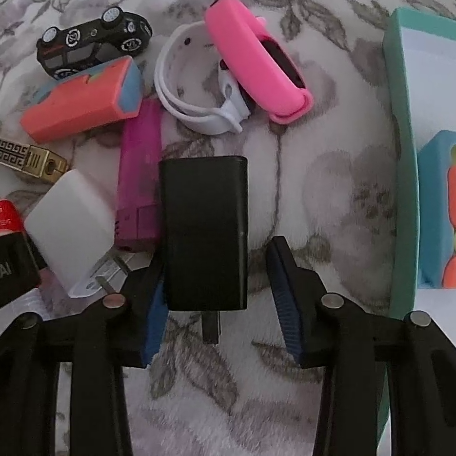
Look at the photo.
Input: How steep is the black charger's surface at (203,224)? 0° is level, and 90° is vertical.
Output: 14°.
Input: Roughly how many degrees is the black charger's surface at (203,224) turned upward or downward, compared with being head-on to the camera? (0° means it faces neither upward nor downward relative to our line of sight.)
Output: 5° downward.
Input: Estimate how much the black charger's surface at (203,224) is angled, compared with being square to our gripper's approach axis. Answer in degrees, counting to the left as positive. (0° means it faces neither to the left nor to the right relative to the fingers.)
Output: 1
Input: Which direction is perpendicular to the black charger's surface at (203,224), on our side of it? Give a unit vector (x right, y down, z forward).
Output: x=0.01, y=0.10, z=-1.00
